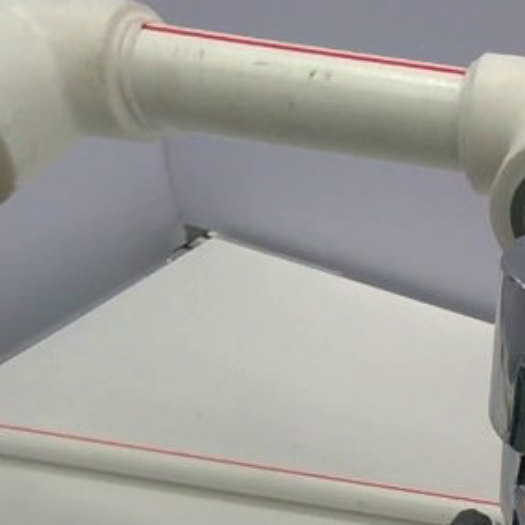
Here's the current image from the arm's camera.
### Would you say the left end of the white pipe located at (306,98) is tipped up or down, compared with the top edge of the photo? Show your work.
Ends: left (129,69); right (464,124)
Result: Up.

